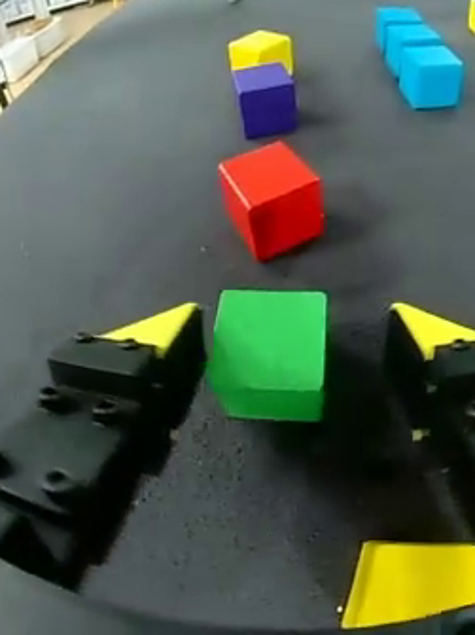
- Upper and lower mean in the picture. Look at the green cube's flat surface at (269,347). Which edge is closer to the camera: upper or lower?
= Lower
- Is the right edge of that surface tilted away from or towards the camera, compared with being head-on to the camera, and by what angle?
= Towards by 4 degrees
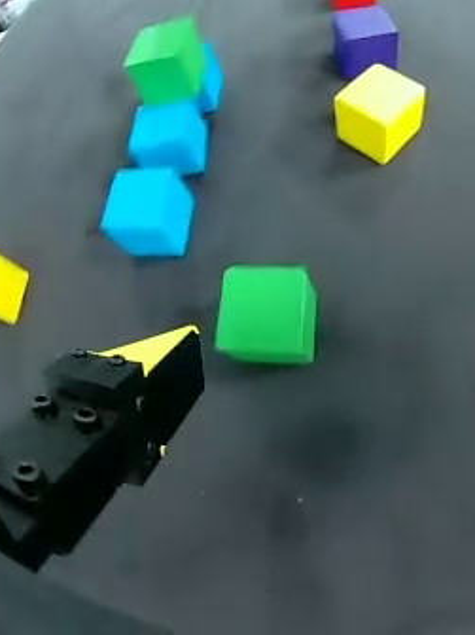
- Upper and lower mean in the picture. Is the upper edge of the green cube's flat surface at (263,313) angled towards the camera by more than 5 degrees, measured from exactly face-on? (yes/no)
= No
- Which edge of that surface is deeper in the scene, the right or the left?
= Left
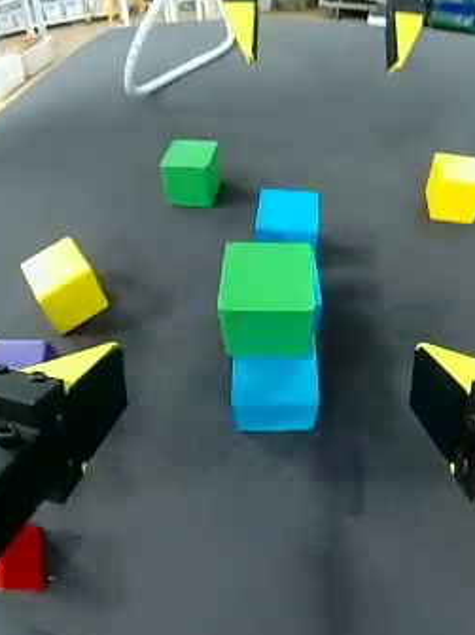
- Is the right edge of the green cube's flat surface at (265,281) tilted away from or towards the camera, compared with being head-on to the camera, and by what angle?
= Towards by 1 degree
